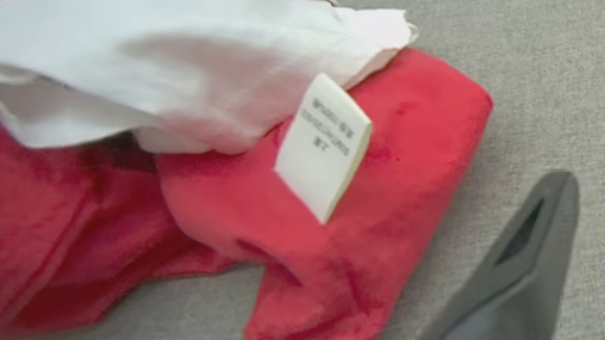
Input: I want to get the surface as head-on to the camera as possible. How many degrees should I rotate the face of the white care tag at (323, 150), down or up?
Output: Turn it down by 4 deg
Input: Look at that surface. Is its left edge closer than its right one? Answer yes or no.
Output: No
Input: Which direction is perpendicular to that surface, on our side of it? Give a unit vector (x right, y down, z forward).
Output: (-0.82, -0.02, -0.57)
